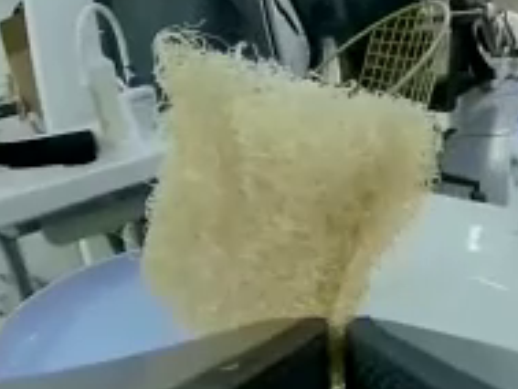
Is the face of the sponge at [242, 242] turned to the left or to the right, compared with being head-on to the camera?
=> to the left
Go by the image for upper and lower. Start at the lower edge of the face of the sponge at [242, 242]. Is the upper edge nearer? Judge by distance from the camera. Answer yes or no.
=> yes
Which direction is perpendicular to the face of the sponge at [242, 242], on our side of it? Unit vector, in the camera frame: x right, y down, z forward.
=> x=-0.51, y=0.29, z=-0.81
